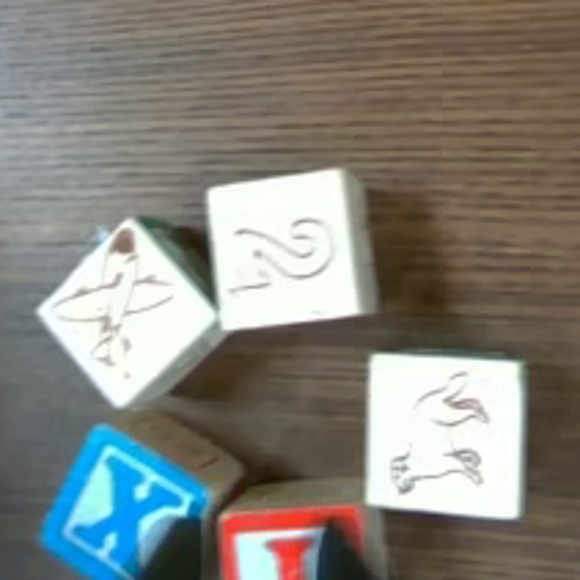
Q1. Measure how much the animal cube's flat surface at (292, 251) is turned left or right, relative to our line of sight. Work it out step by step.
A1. Normal (right, down, forward): (-0.20, -0.01, -0.98)
Result: Left by 12°.

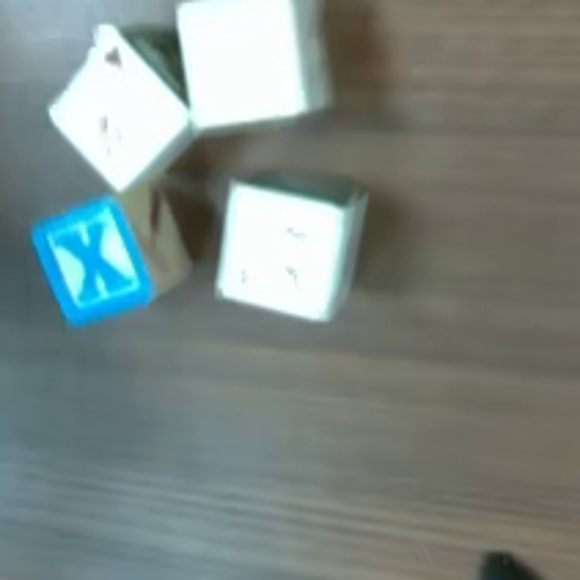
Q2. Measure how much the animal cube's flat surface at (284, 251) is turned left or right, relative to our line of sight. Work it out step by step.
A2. Normal (right, down, forward): (-0.24, 0.28, -0.93)
Result: Left by 15°.

